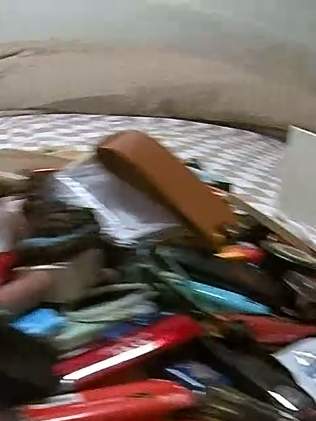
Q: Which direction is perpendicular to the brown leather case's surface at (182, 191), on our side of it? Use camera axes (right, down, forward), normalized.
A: x=0.53, y=-0.55, z=-0.65
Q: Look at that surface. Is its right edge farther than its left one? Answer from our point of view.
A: yep
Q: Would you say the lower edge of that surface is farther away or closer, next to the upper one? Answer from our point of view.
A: closer
